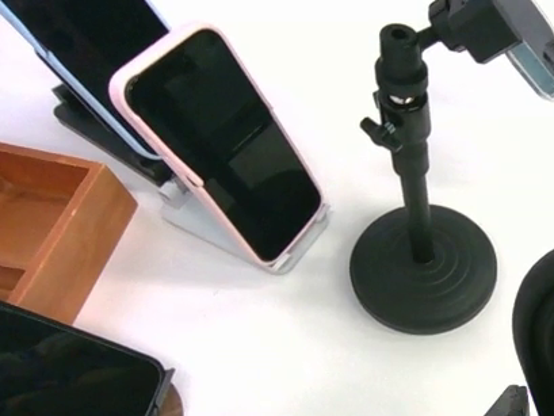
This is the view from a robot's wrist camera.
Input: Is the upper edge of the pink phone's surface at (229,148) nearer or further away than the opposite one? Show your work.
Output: Normal (right, down, forward): x=0.67, y=0.19, z=-0.72
Result: nearer
